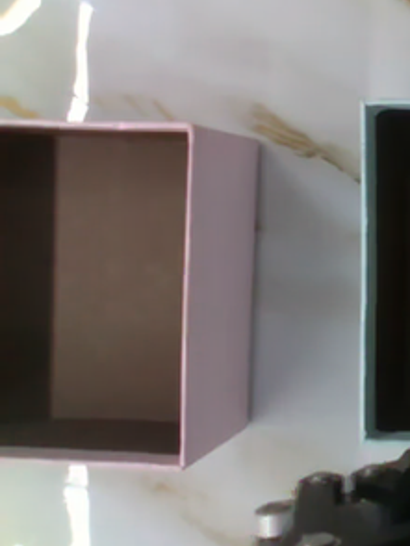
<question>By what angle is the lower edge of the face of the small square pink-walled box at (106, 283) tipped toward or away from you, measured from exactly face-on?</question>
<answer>Away by 4 degrees.</answer>
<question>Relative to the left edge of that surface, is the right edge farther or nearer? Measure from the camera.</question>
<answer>Nearer.</answer>
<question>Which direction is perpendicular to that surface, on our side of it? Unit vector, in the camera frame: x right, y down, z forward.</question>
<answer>x=-0.40, y=0.06, z=-0.91</answer>
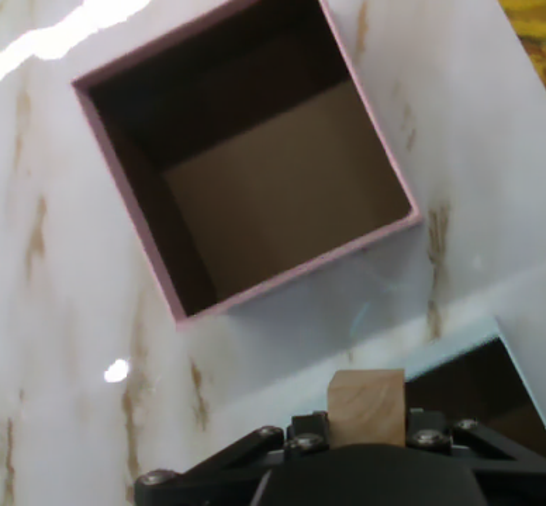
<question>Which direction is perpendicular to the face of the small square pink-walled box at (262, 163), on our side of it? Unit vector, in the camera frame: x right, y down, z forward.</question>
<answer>x=-0.26, y=0.03, z=-0.96</answer>
